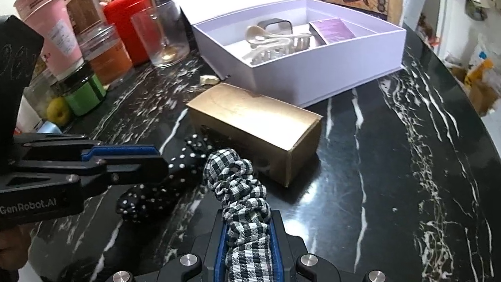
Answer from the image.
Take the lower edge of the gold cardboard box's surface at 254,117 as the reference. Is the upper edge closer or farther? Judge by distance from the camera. farther
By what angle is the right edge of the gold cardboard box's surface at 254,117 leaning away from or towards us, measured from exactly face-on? 11 deg towards us
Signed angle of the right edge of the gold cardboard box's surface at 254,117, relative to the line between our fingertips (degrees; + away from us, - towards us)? -8
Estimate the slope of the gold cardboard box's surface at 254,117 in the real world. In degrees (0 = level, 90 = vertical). 2 deg
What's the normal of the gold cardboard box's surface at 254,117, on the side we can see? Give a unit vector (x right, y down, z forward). (-0.14, -0.70, -0.70)
